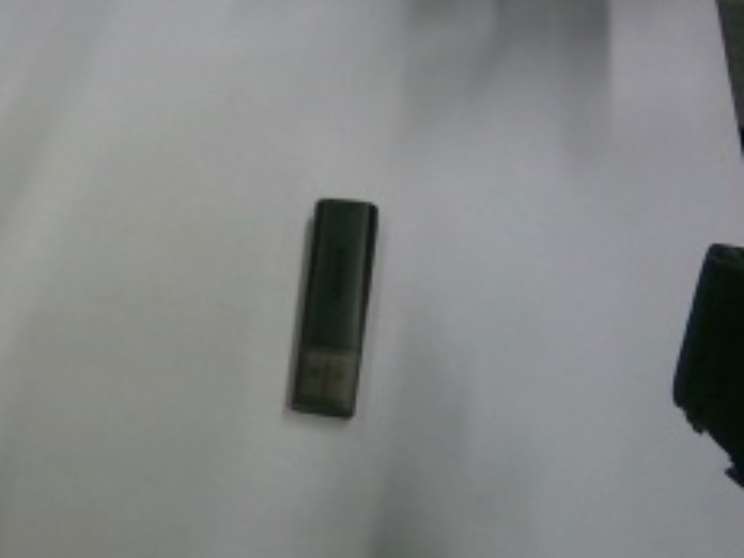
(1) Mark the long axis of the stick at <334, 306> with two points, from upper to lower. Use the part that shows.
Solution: <346, 199> and <321, 415>
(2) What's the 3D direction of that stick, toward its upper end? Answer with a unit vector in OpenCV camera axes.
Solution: (0.08, -0.90, 0.42)
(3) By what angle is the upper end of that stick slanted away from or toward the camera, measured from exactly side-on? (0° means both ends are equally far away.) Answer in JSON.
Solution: {"direction": "away", "degrees": 23}
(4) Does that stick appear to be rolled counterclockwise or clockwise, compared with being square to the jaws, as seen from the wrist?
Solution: clockwise
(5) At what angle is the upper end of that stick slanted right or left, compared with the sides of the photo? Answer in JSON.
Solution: {"direction": "right", "degrees": 7}
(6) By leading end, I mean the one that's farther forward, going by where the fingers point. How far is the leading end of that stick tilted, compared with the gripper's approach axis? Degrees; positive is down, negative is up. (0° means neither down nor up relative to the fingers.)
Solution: -45
